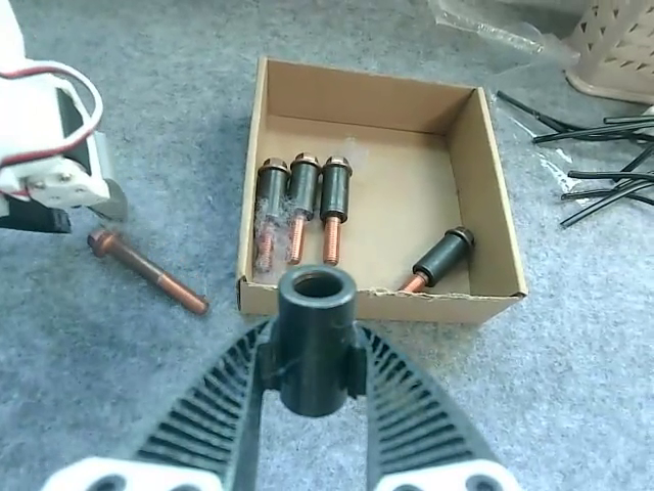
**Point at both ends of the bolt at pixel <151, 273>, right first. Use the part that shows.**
<206, 311> and <92, 231>

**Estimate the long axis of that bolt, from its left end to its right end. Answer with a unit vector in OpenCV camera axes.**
x=0.82, y=0.57, z=-0.07

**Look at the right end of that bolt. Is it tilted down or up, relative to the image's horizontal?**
Down.

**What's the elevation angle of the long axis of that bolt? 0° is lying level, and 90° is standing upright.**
3°.

